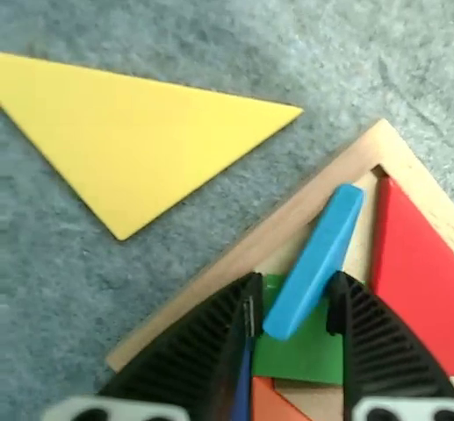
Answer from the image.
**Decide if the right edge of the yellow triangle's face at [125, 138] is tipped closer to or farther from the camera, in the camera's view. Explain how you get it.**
Normal (right, down, forward): x=-0.11, y=0.25, z=-0.96
Result: closer

